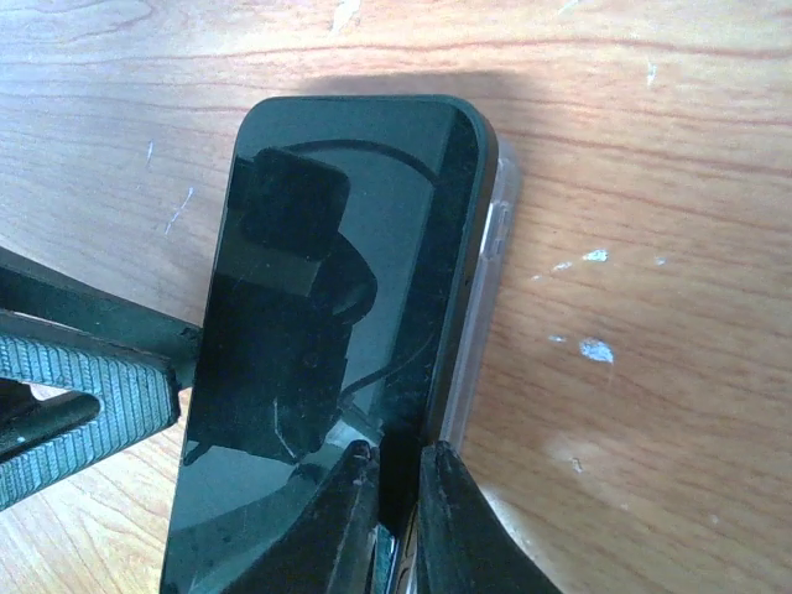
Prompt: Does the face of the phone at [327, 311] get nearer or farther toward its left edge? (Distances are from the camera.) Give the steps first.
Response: Normal (right, down, forward): x=-0.53, y=-0.05, z=-0.85
Result: Farther.

